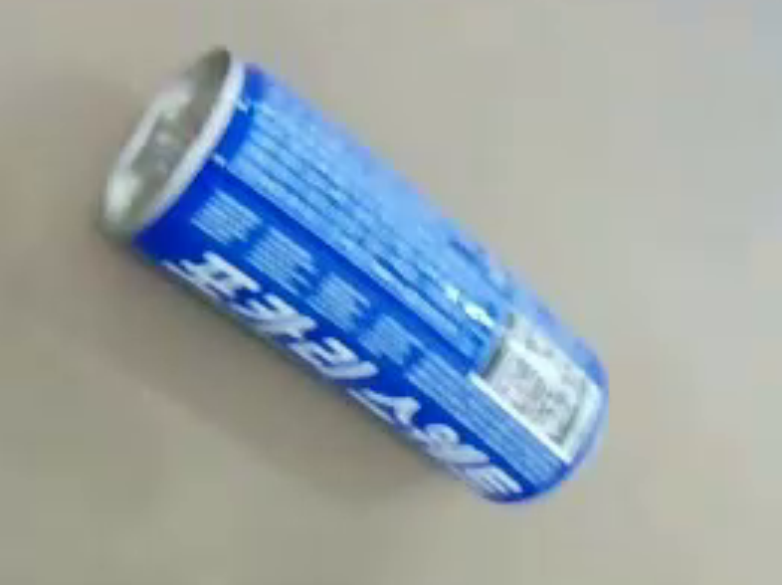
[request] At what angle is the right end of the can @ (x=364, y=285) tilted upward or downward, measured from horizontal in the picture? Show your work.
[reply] Ends: right (x=572, y=470); left (x=141, y=119)
Result: down by 39°
